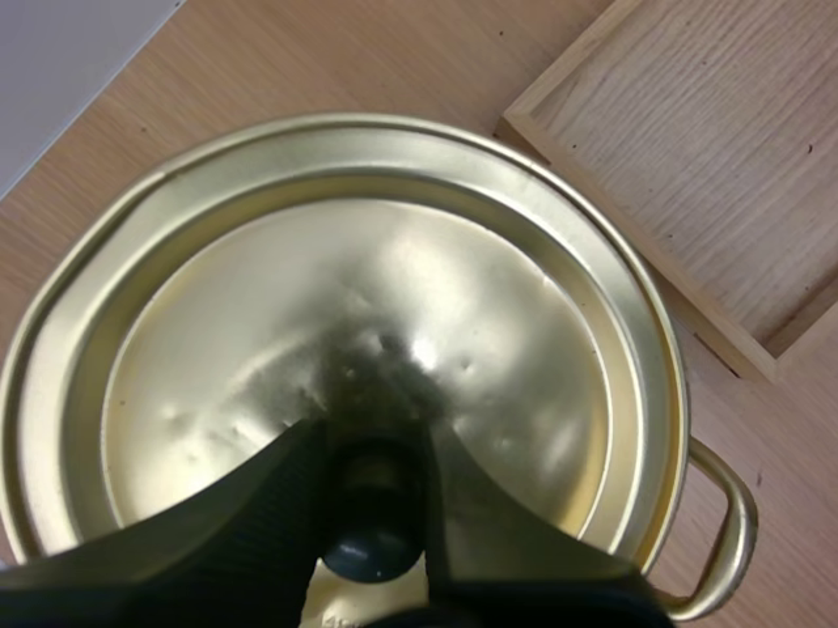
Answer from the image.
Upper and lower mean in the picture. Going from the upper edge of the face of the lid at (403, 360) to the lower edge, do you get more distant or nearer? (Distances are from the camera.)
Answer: more distant
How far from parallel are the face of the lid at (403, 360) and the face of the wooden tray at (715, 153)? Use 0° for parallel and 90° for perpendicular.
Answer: 8°
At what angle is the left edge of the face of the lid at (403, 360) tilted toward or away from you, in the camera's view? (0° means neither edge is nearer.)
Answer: toward me by 1°
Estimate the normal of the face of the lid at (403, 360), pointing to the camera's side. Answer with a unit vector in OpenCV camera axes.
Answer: [0.05, 0.15, -0.99]
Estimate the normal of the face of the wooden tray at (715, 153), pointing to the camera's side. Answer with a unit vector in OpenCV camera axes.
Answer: [-0.04, 0.03, -1.00]
